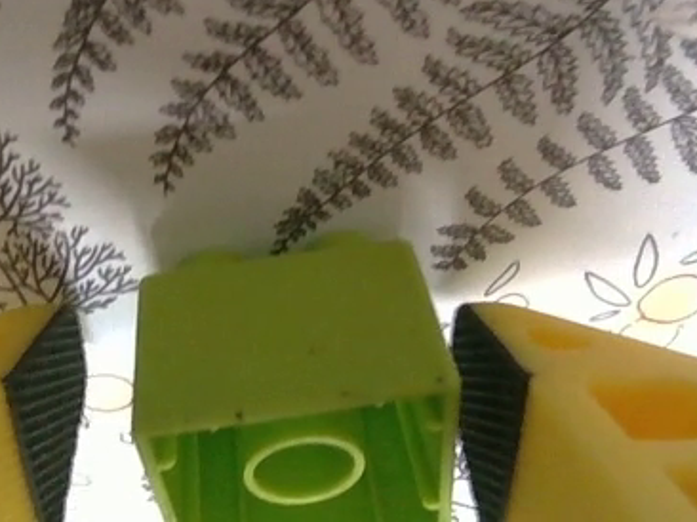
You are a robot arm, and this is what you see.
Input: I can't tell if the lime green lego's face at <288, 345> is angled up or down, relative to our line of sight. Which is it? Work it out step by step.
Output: Normal (right, down, forward): (0.01, -0.66, -0.75)
Result: Up.
